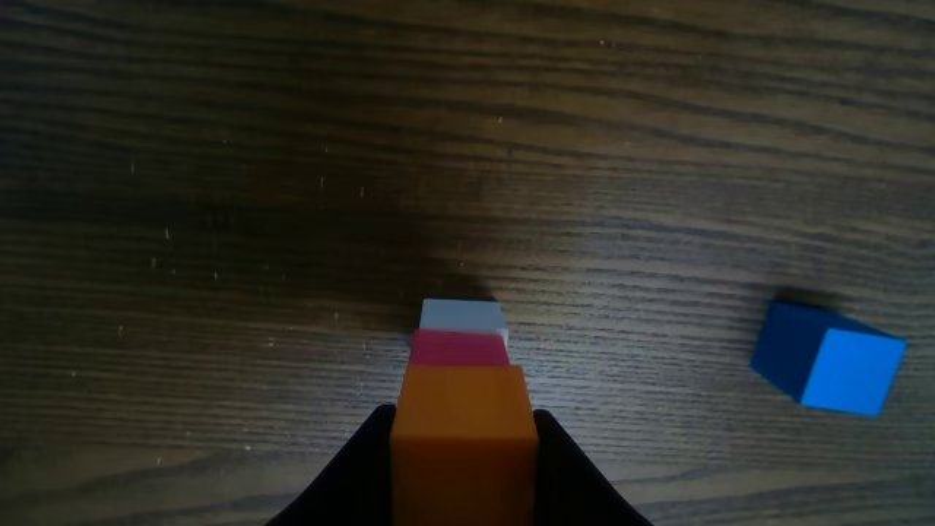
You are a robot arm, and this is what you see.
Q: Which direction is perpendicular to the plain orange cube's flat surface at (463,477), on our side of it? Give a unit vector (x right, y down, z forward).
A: x=0.02, y=0.17, z=-0.98
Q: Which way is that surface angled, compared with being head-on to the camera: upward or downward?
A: downward
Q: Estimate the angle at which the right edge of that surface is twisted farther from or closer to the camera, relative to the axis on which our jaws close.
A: farther from the camera by 1 deg
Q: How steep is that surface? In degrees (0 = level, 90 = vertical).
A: 3 deg
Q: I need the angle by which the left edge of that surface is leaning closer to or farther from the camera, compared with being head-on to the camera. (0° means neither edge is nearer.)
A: closer to the camera by 1 deg
